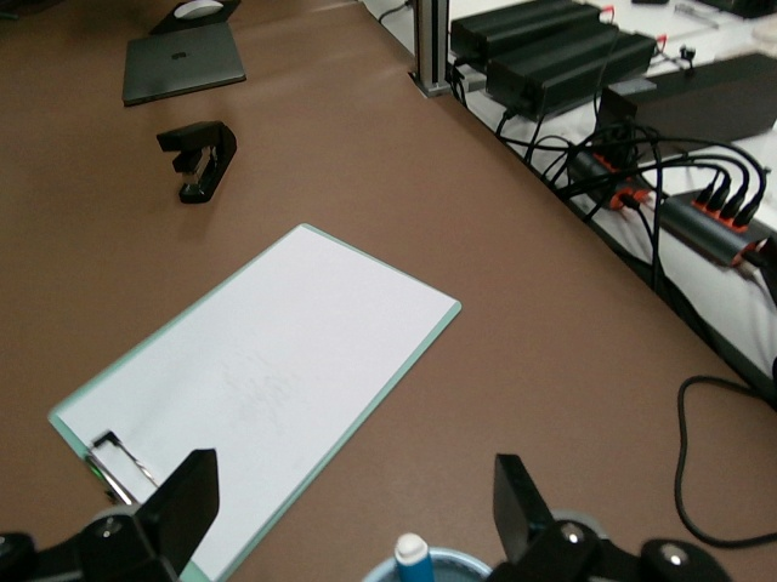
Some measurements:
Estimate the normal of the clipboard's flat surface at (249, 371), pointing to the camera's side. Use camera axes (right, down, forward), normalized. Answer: x=-0.07, y=-0.68, z=-0.73
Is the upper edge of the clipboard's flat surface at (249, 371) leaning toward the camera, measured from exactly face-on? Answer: no
